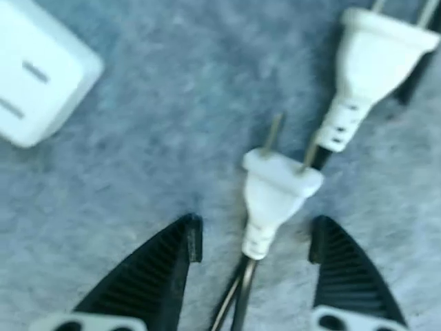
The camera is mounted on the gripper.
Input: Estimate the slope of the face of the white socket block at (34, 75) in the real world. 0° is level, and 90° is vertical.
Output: 4 deg
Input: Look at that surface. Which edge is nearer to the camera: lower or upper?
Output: Upper
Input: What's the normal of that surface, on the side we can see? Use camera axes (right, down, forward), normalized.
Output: x=0.04, y=0.42, z=-0.91
